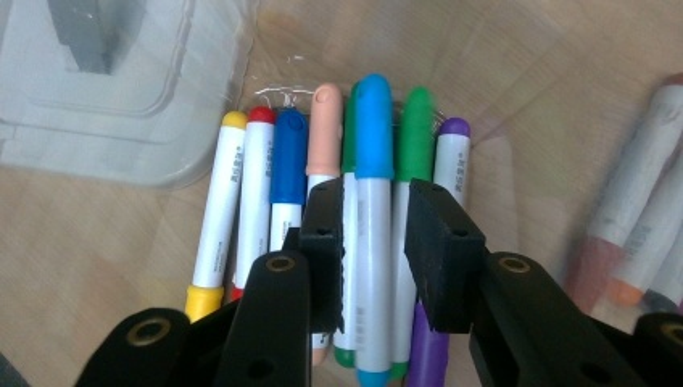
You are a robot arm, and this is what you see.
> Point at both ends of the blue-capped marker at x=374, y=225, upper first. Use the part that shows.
x=376, y=74 and x=371, y=386
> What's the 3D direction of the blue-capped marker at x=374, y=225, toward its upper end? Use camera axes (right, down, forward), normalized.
[0.02, -1.00, 0.05]
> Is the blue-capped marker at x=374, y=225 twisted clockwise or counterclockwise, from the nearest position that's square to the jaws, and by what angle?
clockwise by 1 degree
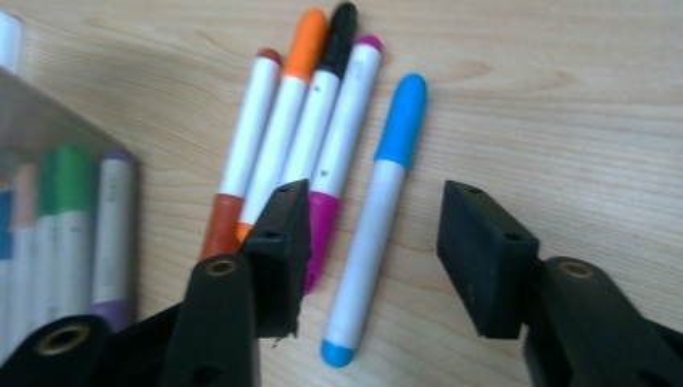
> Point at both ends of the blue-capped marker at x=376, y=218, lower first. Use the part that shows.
x=334, y=366 and x=416, y=74
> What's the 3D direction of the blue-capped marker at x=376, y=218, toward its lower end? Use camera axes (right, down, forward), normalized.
[-0.29, 0.94, -0.18]
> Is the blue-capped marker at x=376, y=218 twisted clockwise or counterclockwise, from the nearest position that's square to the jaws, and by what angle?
clockwise by 19 degrees
